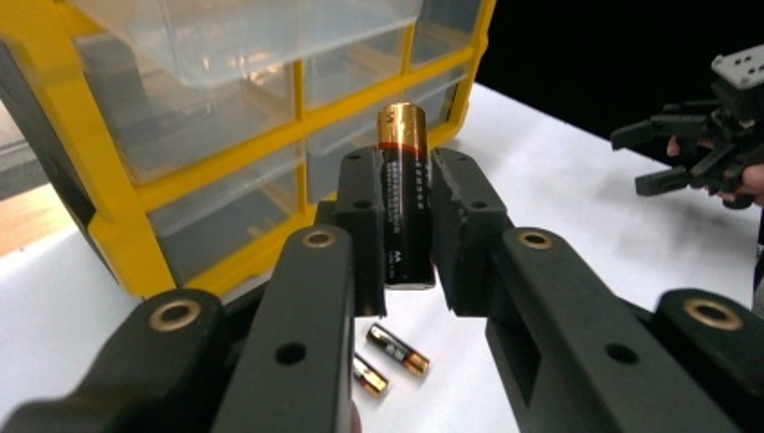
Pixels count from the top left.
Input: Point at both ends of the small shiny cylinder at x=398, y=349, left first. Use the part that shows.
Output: x=369, y=328 and x=427, y=370
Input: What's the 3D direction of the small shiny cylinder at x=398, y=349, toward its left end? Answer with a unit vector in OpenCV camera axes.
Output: (-0.81, -0.48, 0.34)
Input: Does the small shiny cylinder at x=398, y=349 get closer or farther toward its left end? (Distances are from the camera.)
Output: Farther
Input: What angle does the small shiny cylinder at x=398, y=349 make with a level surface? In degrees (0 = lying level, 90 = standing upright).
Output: 0°
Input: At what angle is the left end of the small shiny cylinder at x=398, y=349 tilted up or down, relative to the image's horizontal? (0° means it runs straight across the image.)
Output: 36° up
